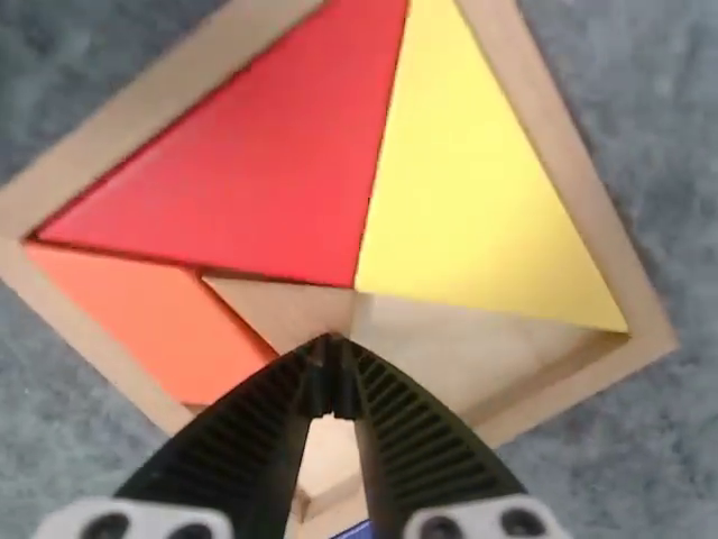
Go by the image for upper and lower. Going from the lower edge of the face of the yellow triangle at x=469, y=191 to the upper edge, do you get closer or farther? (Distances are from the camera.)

closer

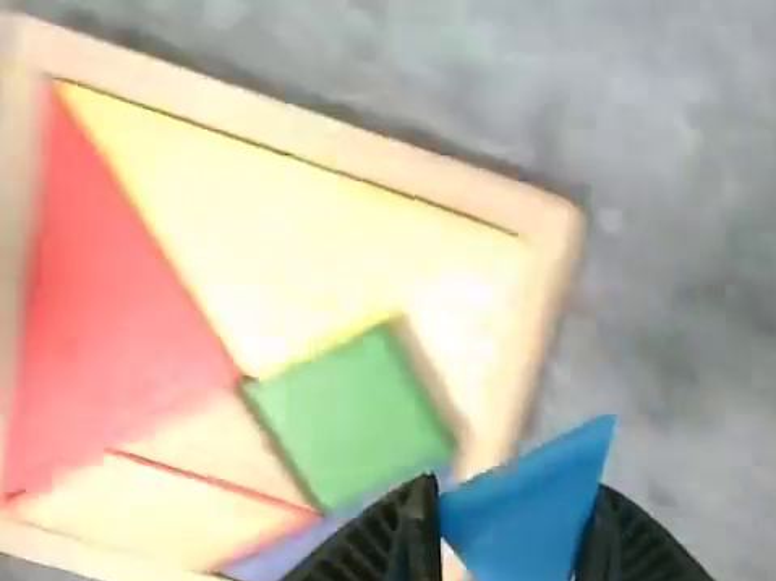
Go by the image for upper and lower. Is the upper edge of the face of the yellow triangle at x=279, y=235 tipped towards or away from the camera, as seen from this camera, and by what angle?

4 deg towards the camera

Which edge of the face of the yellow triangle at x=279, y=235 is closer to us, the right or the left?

the right edge

